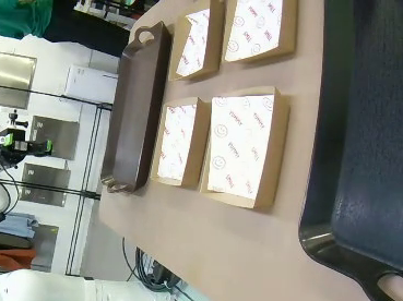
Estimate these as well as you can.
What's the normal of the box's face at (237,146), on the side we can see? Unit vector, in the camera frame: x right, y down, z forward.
(-0.82, -0.14, -0.55)
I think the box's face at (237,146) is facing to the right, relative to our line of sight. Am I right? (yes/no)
No
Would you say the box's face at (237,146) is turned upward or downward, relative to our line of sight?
Upward
